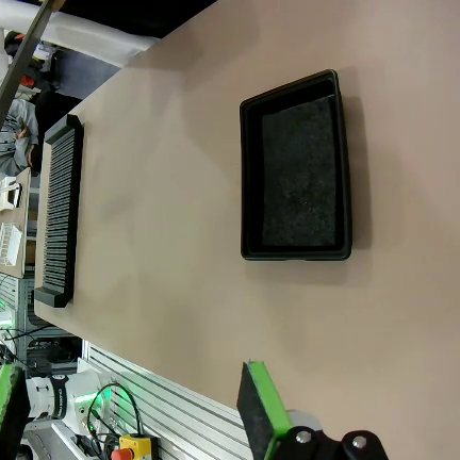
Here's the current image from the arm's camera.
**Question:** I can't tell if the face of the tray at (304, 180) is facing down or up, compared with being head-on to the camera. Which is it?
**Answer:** up

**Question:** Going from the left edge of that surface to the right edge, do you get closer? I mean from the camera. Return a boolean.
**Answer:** true

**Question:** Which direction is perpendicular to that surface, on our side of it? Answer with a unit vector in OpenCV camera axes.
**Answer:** x=-0.70, y=-0.10, z=-0.71

